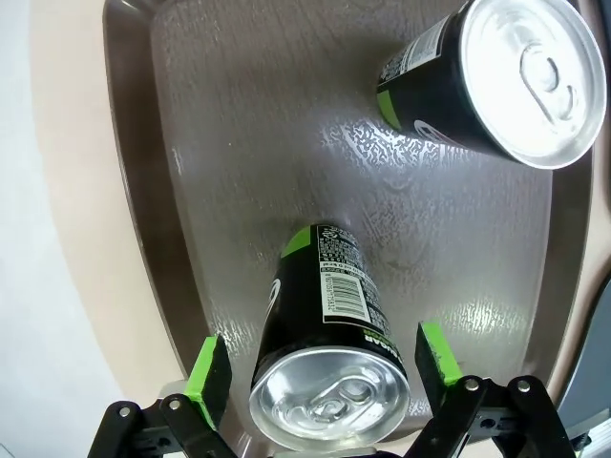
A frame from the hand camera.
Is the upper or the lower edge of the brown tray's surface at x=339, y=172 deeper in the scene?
lower
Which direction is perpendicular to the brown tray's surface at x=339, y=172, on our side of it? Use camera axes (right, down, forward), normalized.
(-0.01, 0.32, -0.95)
